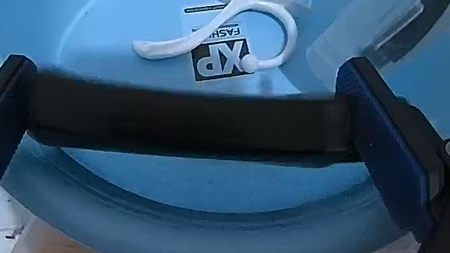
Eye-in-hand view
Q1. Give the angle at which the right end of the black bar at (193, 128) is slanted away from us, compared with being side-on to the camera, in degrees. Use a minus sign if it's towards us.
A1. 2

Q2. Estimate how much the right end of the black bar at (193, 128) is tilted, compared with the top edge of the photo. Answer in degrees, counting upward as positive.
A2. -5

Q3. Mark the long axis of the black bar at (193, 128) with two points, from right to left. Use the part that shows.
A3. (363, 132) and (24, 102)

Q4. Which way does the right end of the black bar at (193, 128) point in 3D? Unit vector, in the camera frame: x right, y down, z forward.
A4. [0.99, 0.08, 0.11]

